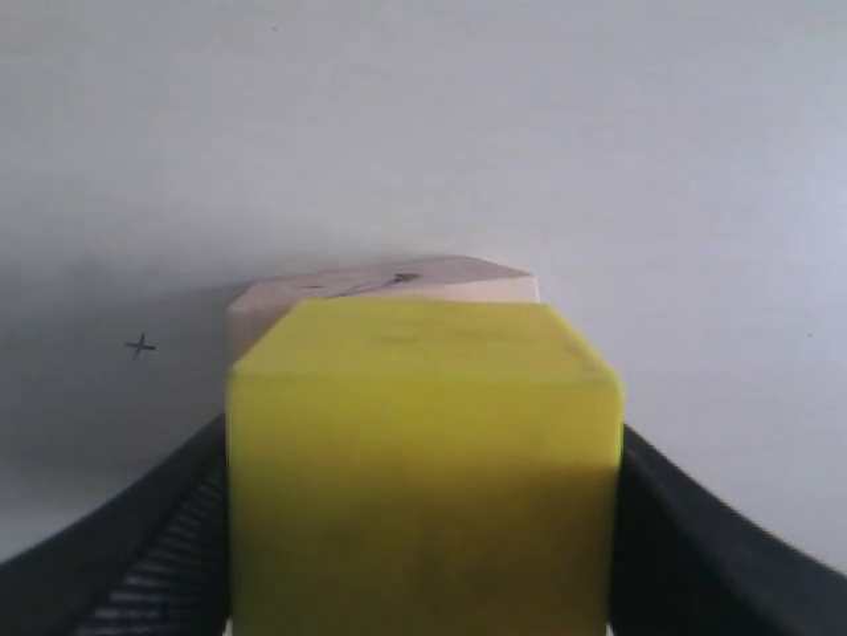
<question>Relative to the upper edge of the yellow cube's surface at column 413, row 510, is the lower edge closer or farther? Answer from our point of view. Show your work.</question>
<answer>Normal (right, down, forward): x=0.05, y=0.18, z=-0.98
Result: Farther.</answer>
